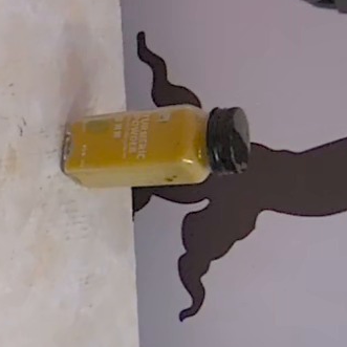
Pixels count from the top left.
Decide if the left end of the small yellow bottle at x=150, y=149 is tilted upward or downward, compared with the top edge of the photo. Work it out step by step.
Ends: left x=62, y=162; right x=250, y=134
Result: Downward
